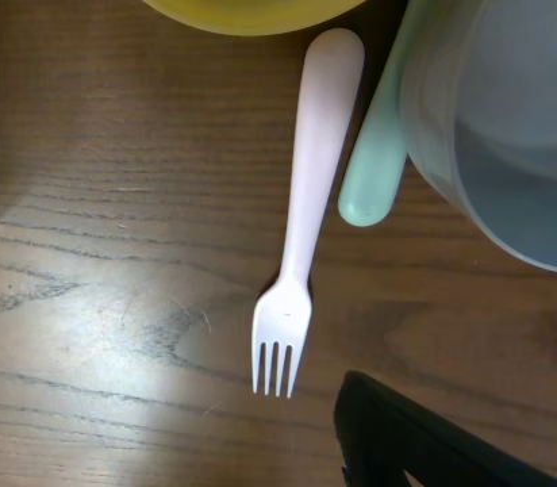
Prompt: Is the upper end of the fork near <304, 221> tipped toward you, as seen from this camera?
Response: Yes.

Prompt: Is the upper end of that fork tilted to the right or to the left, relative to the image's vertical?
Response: To the right.

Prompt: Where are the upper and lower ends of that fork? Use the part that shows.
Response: <342, 29> and <267, 396>

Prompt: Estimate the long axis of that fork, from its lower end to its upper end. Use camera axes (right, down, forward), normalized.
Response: [0.17, -0.94, -0.31]

